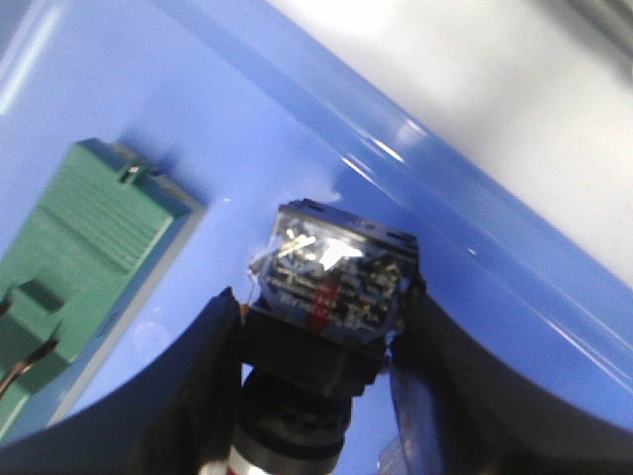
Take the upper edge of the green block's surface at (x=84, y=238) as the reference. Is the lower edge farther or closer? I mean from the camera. Farther.
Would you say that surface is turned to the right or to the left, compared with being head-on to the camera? Left.
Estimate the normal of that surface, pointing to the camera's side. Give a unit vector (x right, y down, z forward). x=-0.14, y=0.16, z=-0.98
